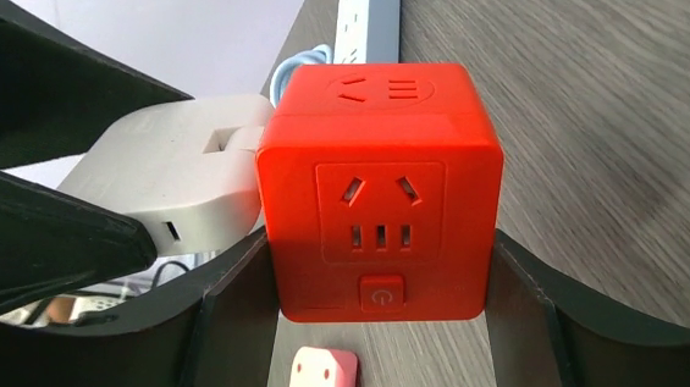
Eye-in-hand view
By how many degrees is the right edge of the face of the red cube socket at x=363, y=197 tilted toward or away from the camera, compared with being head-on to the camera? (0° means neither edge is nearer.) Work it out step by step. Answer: Normal (right, down, forward): x=-0.08, y=0.48, z=-0.87
Result: 3° toward
